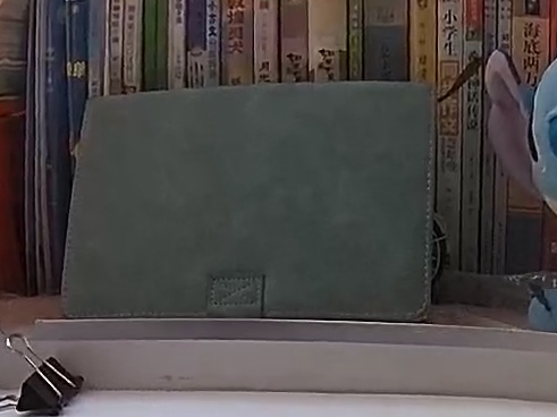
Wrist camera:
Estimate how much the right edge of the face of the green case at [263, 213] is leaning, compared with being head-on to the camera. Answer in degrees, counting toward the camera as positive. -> 12
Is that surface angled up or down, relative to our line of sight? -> up
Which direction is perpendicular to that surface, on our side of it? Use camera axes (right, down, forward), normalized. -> [-0.18, -0.34, -0.92]
